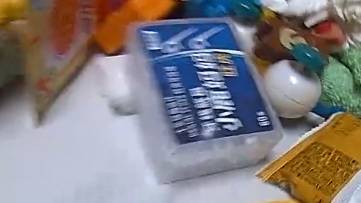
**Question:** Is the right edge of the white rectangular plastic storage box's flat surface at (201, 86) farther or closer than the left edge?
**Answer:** Farther

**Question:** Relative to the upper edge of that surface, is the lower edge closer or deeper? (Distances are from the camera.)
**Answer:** Closer

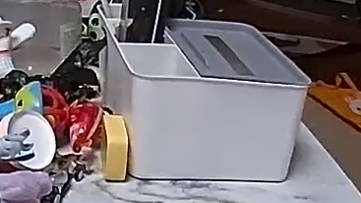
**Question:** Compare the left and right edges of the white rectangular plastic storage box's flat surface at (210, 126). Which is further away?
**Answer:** Right

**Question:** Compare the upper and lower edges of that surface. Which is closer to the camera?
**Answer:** Upper

